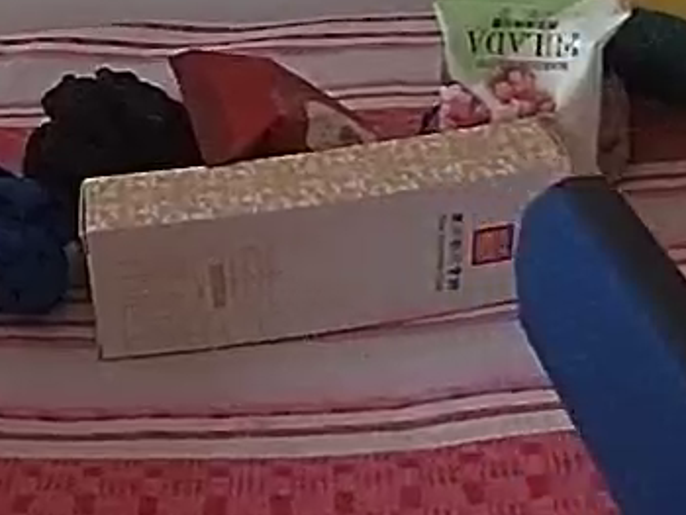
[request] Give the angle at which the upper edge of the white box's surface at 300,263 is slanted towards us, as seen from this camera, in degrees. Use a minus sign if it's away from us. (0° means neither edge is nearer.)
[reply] 33
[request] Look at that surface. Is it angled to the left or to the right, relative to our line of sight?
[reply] to the right
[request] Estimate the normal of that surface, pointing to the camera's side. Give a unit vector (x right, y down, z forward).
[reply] (0.19, 0.53, -0.83)
